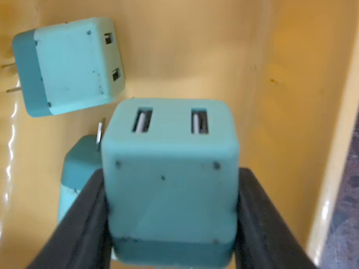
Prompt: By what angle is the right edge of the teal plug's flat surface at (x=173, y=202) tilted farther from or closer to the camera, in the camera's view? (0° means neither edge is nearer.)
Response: closer to the camera by 6 degrees

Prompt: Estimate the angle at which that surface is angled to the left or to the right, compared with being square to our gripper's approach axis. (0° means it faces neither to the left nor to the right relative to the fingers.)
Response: to the left by 5 degrees

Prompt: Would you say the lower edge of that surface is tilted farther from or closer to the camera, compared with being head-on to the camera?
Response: farther from the camera

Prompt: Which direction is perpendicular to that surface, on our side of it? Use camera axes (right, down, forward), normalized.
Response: [-0.05, 0.49, -0.87]

